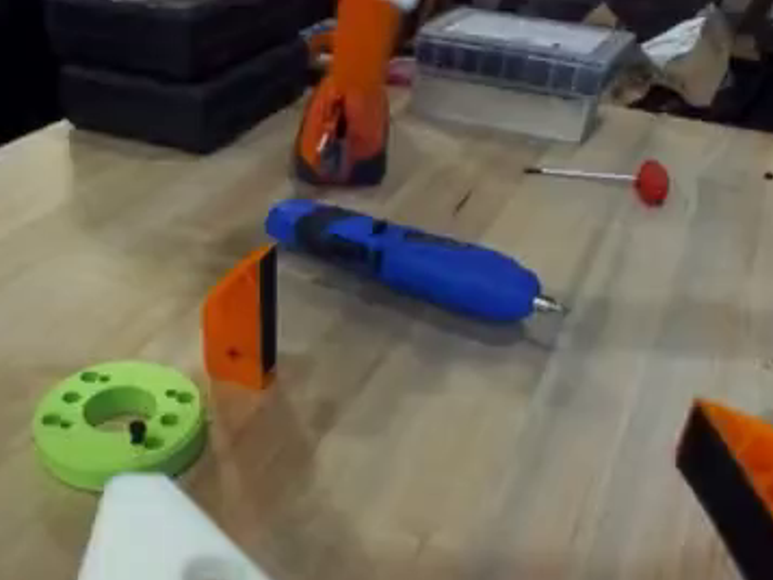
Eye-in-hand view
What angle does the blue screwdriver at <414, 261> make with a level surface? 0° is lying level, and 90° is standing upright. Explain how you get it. Ends: right <564, 310>; left <268, 214>
Axis, left to right (right, down, forward): [0.86, 0.30, -0.41]
Up: [0.08, -0.86, -0.51]
Result: 1°
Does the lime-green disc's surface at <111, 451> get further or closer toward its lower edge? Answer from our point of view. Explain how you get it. Normal (right, down, forward): [0.08, -0.85, -0.53]
Result: closer
